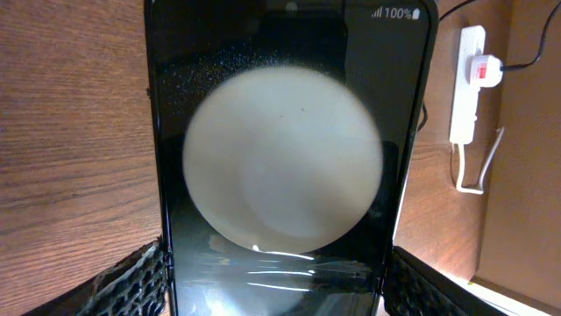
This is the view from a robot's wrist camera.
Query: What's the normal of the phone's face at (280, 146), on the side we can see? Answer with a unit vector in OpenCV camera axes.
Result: (0.01, 0.29, -0.96)
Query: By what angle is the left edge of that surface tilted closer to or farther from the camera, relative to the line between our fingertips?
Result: Closer by 1 degree
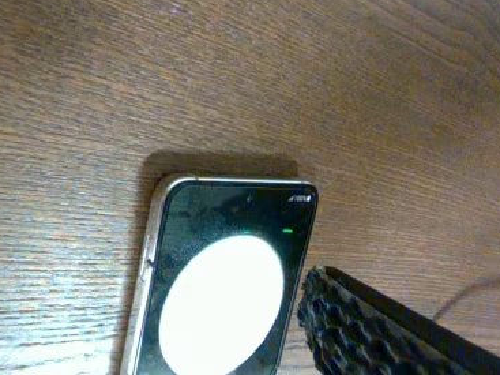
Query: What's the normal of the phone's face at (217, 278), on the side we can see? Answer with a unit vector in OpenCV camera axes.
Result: (0.66, 0.28, -0.69)
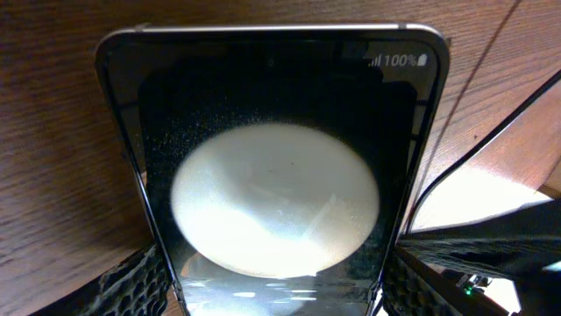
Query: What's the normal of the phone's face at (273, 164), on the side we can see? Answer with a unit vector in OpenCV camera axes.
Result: (0.02, 0.50, -0.87)
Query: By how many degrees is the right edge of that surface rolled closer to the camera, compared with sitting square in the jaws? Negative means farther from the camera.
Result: -2
